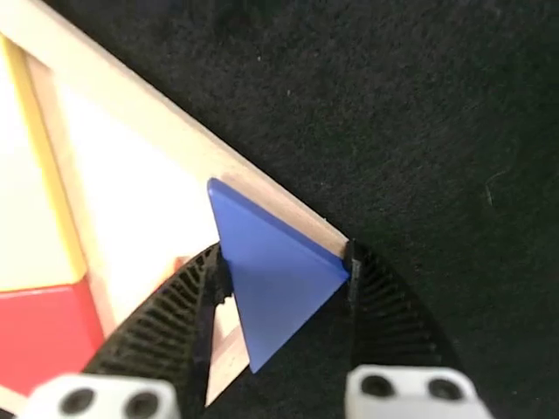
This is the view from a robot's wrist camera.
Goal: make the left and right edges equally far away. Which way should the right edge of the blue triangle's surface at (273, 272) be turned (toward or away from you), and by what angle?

0°

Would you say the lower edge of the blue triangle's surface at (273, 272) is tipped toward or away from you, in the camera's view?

Away

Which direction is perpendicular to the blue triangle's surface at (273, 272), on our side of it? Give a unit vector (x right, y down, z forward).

(0.01, 0.42, -0.91)

